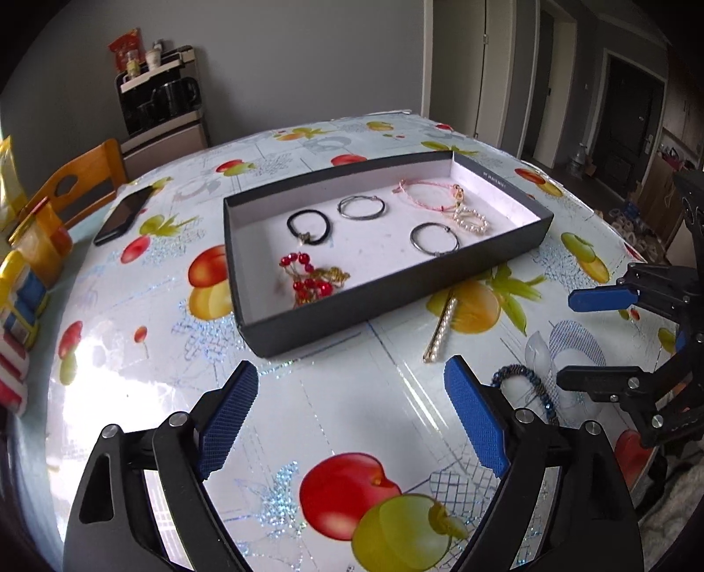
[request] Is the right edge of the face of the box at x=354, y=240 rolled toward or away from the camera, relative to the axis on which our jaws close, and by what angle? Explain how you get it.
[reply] Normal (right, down, forward): x=-0.03, y=-0.66, z=-0.75
Line between the fingertips: x=1.00, y=0.01, z=0.01
Result: 3° toward the camera.
